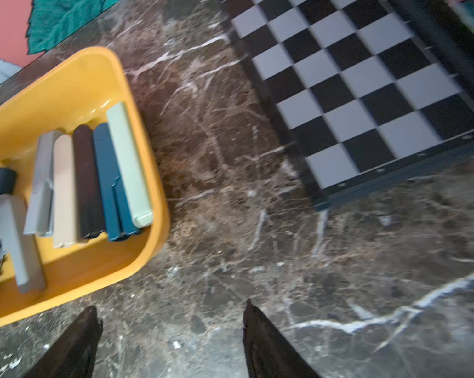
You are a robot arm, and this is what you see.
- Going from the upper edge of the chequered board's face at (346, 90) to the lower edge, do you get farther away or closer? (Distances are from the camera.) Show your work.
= Normal (right, down, forward): [-0.03, -0.22, -0.97]
Result: Closer
